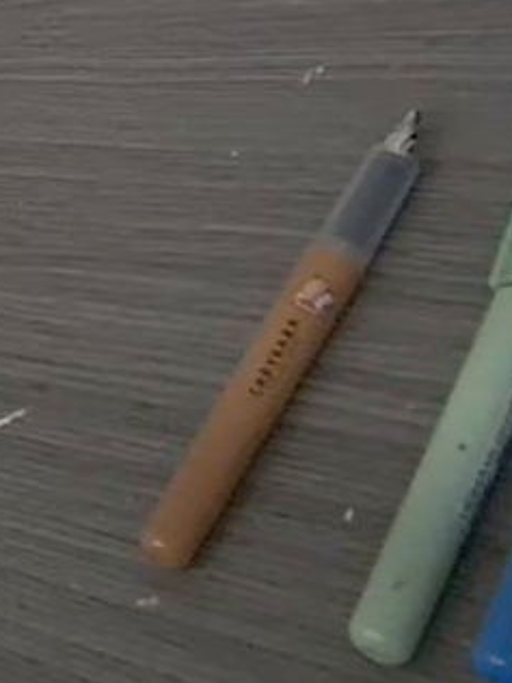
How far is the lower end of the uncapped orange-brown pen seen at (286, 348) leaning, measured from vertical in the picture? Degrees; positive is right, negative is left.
-30
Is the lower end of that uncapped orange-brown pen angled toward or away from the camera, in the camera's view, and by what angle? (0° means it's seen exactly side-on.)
toward by 28 degrees
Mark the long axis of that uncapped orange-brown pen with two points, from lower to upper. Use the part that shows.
(158, 570) and (420, 117)
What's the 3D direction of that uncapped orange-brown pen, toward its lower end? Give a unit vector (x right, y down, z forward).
[-0.44, 0.78, -0.45]
